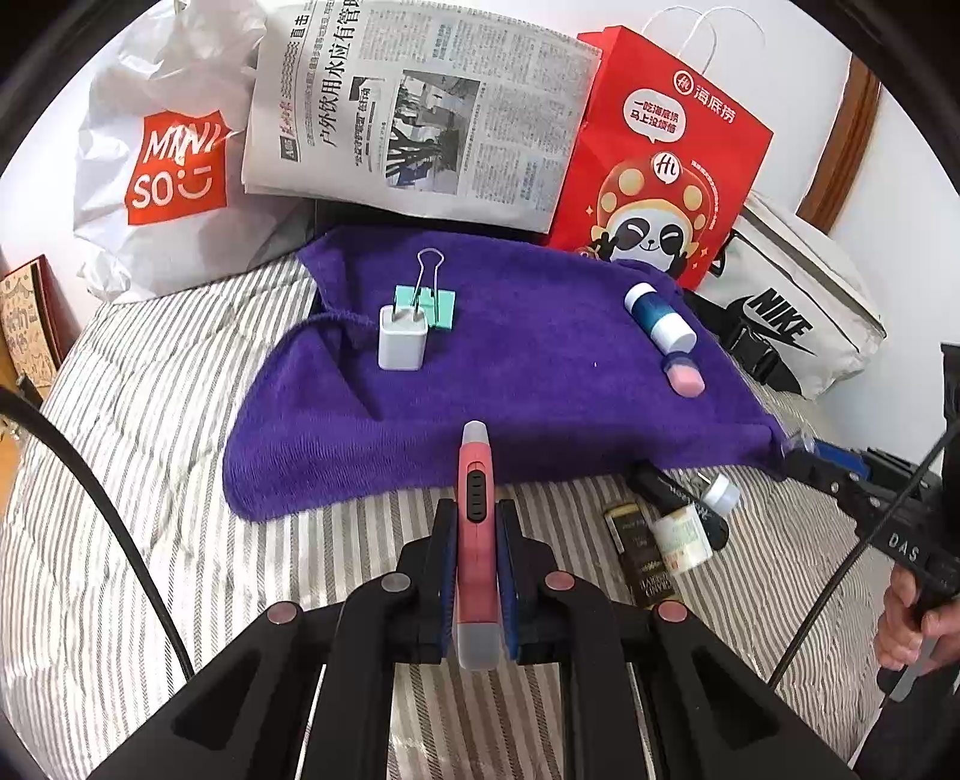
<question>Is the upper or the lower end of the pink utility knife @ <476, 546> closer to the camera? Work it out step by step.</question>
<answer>Ends: lower <478, 670>; upper <474, 420>
Axis, upper to lower (right, down, forward): (0.02, 0.79, -0.61)
Result: Lower</answer>
